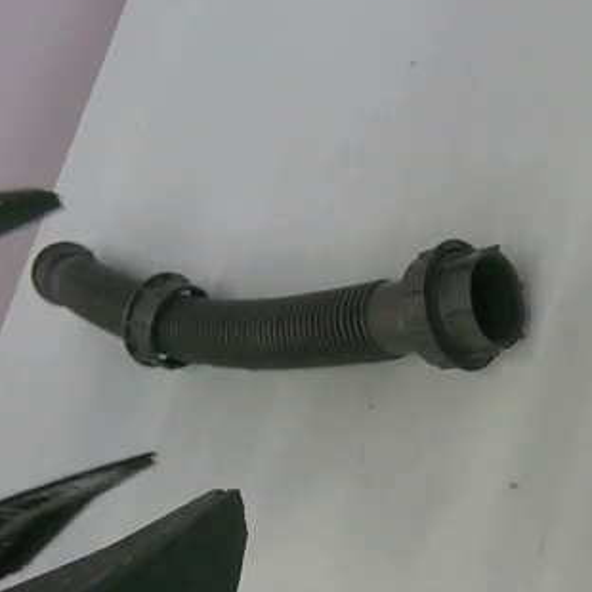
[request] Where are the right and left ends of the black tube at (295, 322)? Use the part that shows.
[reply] (524, 318) and (36, 328)
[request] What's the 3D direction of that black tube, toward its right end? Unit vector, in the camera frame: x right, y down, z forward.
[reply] (0.69, -0.04, -0.73)
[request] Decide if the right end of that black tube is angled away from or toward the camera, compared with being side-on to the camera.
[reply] Toward.
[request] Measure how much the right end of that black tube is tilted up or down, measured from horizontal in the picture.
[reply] Up by 1°.
